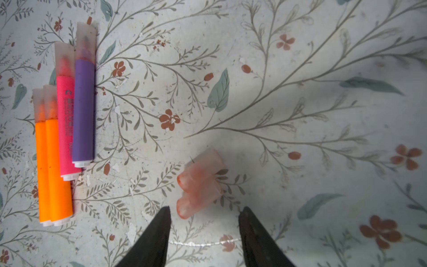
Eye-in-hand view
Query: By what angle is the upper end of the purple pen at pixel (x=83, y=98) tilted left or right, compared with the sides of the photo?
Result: Right by 1 degree
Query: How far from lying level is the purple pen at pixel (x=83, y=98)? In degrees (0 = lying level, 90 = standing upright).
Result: 0 degrees
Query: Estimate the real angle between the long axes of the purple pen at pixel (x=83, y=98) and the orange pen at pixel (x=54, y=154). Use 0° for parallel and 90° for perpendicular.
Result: 10 degrees
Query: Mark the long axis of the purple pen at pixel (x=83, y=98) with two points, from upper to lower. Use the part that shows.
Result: (x=85, y=23) and (x=82, y=167)
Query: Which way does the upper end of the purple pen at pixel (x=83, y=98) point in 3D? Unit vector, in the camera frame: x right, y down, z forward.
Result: [-0.03, -1.00, 0.05]
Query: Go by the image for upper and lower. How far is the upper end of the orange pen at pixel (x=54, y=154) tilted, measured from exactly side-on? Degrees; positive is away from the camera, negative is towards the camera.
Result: 7
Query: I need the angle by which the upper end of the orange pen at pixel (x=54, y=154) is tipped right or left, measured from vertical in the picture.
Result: Left by 6 degrees
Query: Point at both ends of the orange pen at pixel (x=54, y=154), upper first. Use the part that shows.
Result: (x=47, y=85) and (x=61, y=225)
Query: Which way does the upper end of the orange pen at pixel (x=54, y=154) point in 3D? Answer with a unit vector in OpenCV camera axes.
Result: [-0.21, -0.97, 0.07]
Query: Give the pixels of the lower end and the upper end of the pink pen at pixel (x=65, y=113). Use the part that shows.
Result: (x=66, y=181) and (x=65, y=43)
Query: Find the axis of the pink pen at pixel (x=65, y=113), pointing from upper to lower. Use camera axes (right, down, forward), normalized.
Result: [0.12, 0.99, -0.09]
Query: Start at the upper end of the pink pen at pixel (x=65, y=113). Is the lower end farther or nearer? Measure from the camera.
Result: Nearer
